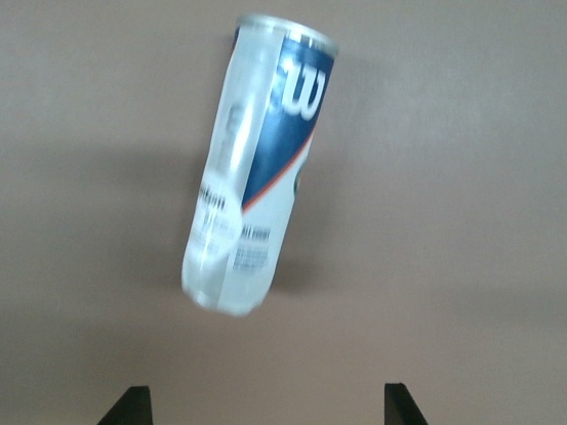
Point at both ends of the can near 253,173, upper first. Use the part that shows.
292,21 and 218,311
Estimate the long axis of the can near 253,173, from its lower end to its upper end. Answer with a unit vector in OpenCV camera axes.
[0.27, -0.94, -0.21]
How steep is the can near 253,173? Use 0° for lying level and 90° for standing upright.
0 degrees
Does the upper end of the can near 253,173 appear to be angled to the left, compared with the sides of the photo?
nope
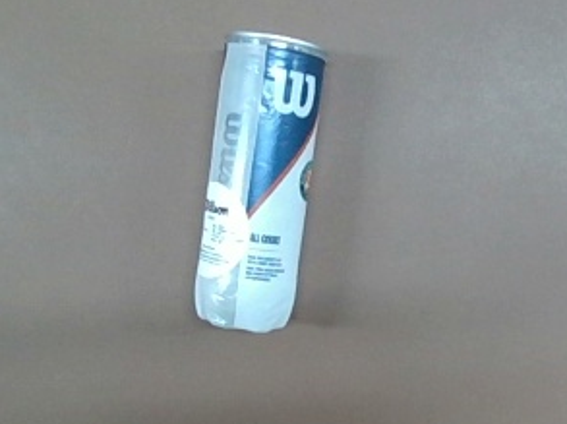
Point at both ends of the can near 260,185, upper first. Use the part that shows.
282,35 and 239,328
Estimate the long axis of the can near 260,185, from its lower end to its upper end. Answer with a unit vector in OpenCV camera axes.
[0.16, -0.98, -0.10]
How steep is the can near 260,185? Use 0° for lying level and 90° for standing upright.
2 degrees
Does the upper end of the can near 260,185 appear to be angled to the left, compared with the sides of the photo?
nope
